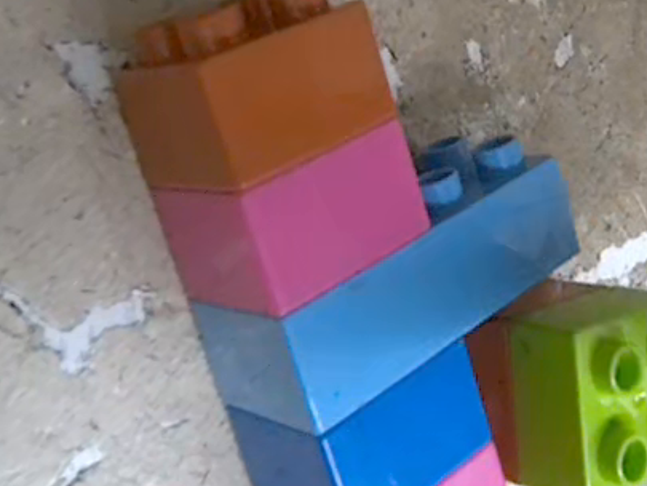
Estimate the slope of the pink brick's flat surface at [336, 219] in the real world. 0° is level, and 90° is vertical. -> 1°
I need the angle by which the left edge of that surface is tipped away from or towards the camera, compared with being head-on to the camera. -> Towards by 33°
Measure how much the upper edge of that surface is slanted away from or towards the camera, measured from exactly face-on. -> Towards by 4°
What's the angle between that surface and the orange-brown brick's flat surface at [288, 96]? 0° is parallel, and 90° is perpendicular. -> 1°
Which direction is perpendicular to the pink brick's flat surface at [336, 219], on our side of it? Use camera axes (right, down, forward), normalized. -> x=0.53, y=0.07, z=-0.85
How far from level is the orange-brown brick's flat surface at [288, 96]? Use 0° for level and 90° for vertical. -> 2°
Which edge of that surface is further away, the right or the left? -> Right
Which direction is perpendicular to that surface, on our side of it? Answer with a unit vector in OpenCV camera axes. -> x=0.51, y=0.08, z=-0.85
